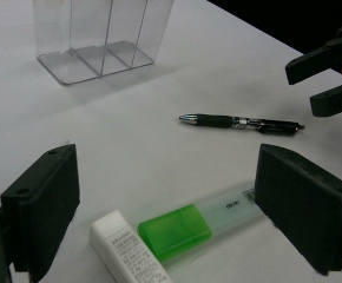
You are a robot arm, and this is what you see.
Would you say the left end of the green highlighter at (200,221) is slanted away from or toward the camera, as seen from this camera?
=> Toward.
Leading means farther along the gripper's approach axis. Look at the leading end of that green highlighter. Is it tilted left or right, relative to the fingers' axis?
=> Right.
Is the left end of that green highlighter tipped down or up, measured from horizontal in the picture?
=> Down.
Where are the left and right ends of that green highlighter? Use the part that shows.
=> (143,246) and (258,195)
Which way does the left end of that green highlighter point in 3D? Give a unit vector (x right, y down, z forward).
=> x=-0.81, y=0.19, z=-0.55
